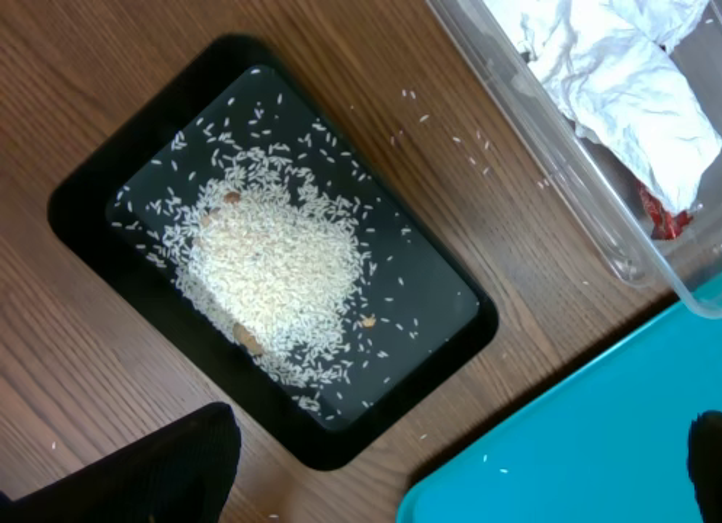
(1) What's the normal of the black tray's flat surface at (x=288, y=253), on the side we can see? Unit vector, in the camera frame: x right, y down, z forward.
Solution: [-0.12, 0.17, -0.98]
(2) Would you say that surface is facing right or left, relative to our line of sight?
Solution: Left.
